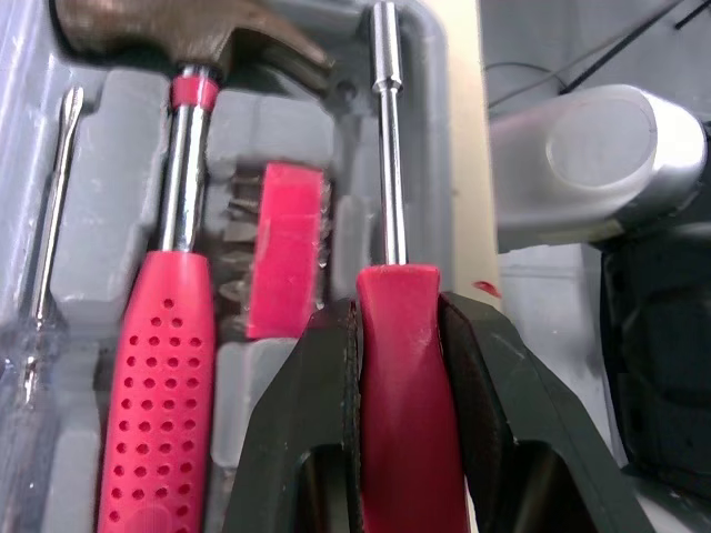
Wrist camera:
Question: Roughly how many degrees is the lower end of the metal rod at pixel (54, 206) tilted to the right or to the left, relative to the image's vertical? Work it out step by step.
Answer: Ends: lower (35, 325); upper (74, 86)
Result: 9 deg left

